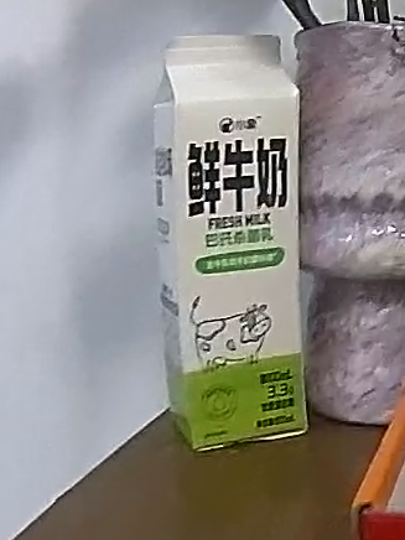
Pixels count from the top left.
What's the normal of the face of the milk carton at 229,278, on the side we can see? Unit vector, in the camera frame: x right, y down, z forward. (0.20, 0.13, -0.97)
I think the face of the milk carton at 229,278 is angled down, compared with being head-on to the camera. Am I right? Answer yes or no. yes
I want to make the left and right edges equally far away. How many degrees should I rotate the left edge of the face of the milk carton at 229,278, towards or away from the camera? turn it 14 degrees away from the camera
